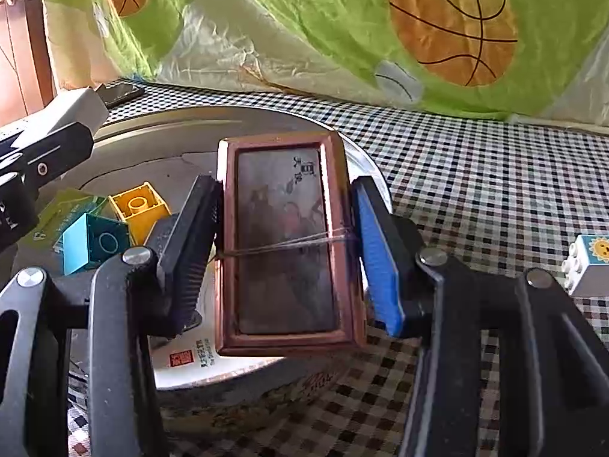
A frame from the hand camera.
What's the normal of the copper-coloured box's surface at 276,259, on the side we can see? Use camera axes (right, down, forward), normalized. x=-0.07, y=-0.25, z=-0.97
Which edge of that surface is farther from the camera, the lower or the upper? upper
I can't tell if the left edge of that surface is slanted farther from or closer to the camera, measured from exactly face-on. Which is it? farther
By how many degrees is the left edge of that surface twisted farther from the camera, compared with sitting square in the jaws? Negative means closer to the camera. 7
